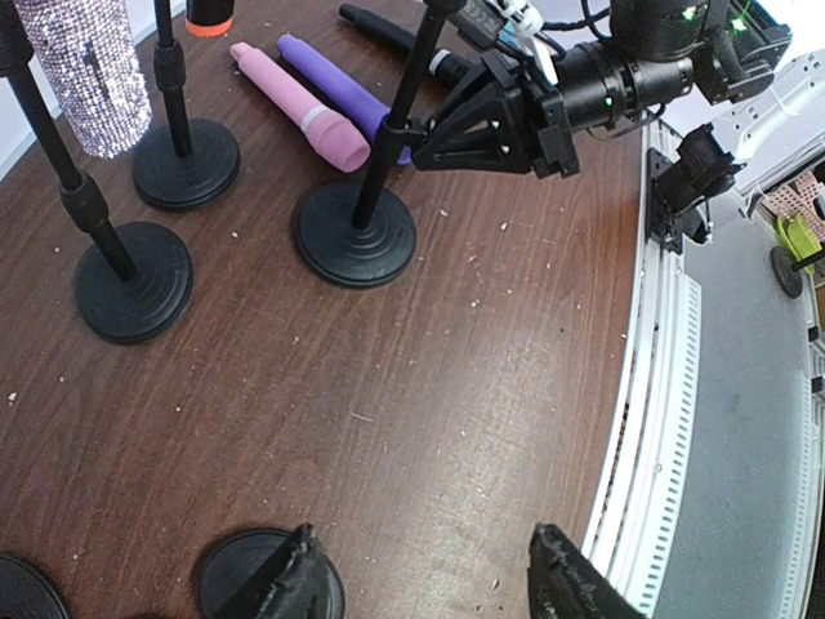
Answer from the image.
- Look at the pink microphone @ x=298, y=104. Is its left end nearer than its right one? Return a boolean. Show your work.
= Ends: left x=232, y=45; right x=362, y=164
Axis, right to left (right, down, forward): [-0.67, -0.72, 0.16]
Result: false
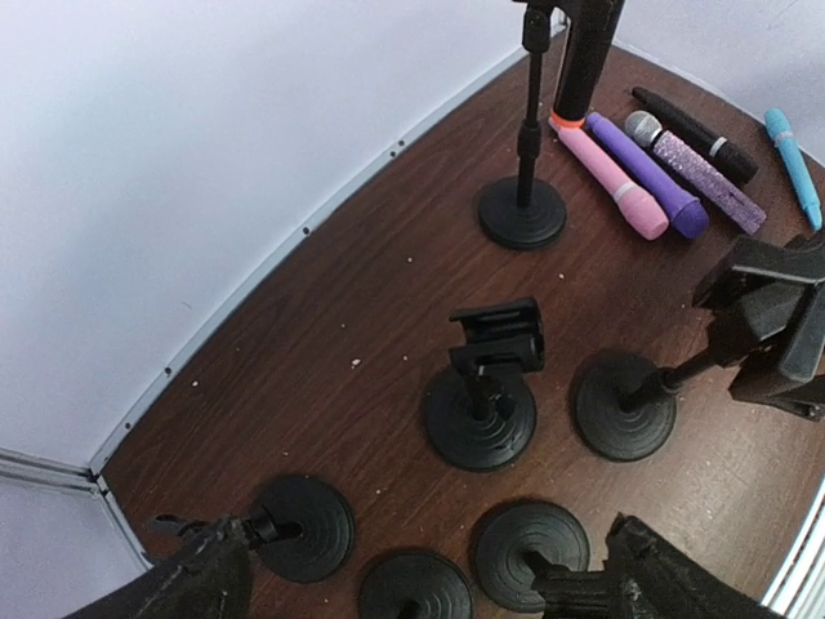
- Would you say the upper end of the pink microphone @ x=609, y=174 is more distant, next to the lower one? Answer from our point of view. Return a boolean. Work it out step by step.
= Ends: upper x=553, y=118; lower x=661, y=234
Axis, lower to upper (right, down, forward): [-0.35, -0.78, 0.52]
Result: true
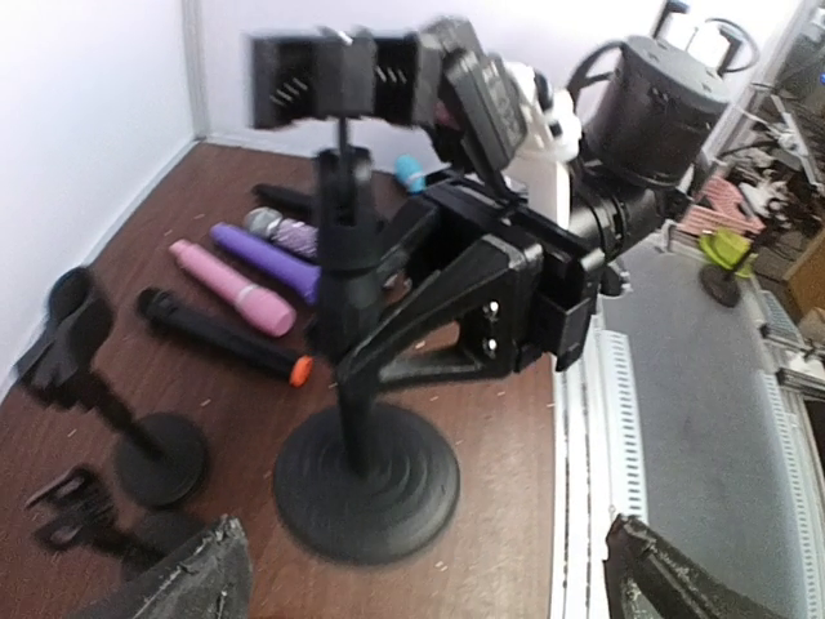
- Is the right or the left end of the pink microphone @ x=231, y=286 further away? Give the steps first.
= Ends: right x=289, y=329; left x=173, y=242
Axis, left to right (right, down, forward): [0.82, 0.48, -0.32]
Result: the left end
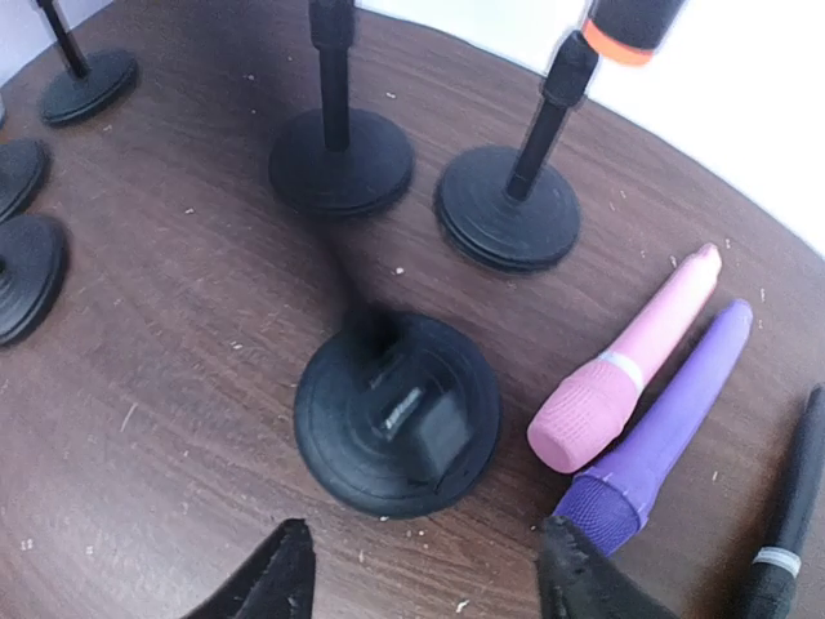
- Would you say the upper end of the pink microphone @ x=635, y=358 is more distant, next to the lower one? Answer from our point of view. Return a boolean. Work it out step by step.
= Ends: upper x=717, y=248; lower x=542, y=460
Axis, lower to upper (right, down, forward): [0.76, -0.50, 0.41]
Result: true
